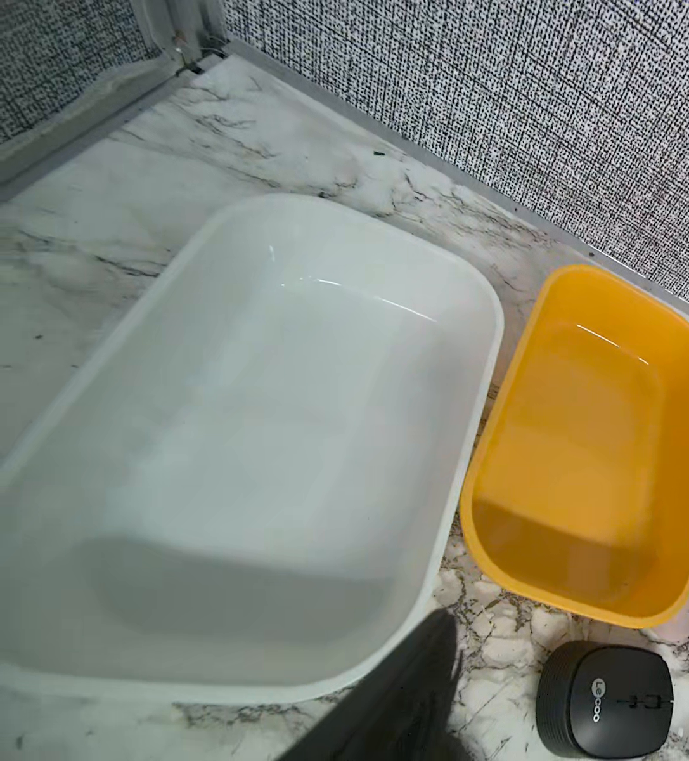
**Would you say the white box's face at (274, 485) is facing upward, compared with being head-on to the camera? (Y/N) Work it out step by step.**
Normal (right, down, forward): x=-0.03, y=-0.43, z=-0.90
Result: Y

